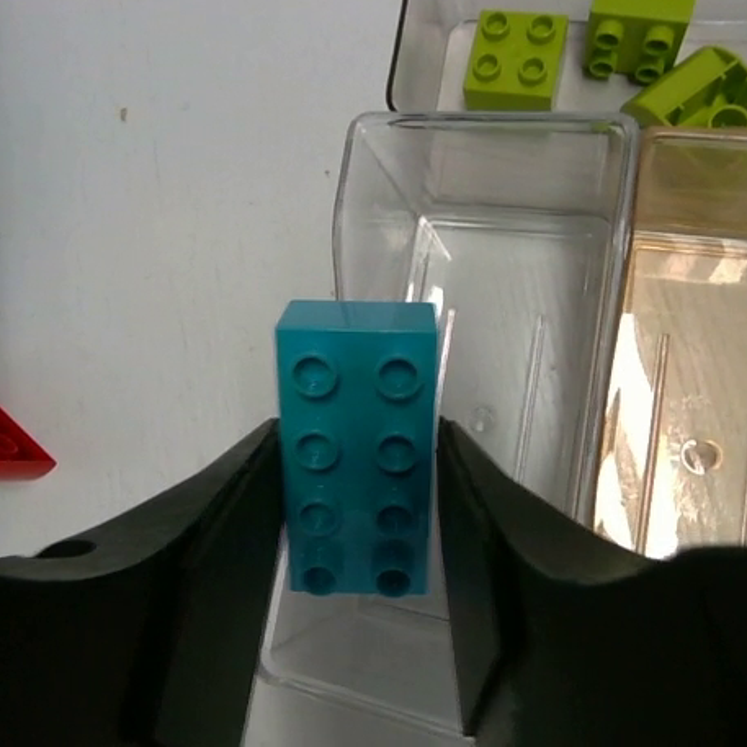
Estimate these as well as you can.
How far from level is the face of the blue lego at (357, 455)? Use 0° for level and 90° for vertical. 30 degrees
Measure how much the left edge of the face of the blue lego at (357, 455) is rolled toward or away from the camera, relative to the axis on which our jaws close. 0 degrees
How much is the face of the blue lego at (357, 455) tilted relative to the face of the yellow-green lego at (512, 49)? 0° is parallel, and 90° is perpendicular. 30 degrees
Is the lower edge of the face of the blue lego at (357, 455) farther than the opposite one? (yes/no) Yes
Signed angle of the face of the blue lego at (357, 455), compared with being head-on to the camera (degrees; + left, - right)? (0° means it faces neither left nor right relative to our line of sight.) 3
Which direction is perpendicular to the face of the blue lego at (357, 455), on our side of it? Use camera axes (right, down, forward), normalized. [-0.03, 0.34, -0.94]
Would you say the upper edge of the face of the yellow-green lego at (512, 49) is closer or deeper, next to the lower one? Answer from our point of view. Deeper
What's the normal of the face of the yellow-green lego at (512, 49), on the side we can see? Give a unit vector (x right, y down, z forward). [-0.22, -0.14, -0.97]
